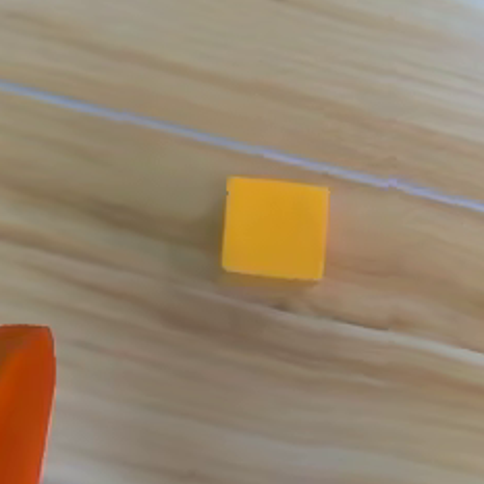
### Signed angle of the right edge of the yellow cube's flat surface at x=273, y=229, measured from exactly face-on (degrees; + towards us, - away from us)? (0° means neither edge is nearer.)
-8

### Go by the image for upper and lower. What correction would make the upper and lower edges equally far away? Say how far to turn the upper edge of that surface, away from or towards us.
turn it 11° towards us

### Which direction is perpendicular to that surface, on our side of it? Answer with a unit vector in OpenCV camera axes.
(0.09, -0.17, -0.98)

